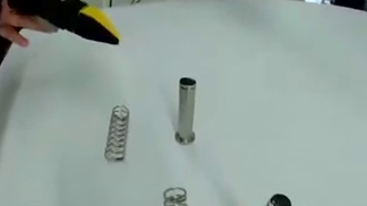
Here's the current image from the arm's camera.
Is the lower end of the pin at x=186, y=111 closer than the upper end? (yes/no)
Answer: No
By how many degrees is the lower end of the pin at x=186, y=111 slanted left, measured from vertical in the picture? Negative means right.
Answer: 3
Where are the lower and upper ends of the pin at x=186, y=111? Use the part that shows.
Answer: x=184, y=144 and x=188, y=77
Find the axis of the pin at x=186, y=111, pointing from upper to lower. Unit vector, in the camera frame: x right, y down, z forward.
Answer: x=-0.03, y=0.75, z=0.66
